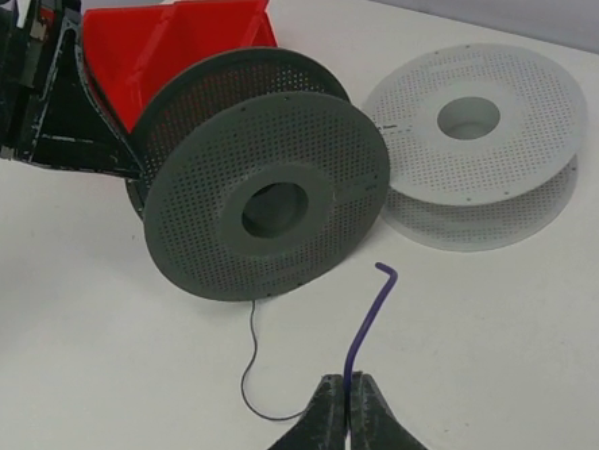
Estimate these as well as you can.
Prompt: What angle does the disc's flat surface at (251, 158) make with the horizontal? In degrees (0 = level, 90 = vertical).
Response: 83°.

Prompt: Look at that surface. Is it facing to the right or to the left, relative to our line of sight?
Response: To the right.

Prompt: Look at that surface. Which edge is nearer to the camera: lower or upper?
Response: The upper edge.

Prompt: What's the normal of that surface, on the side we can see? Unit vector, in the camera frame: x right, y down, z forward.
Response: x=0.35, y=0.55, z=-0.76

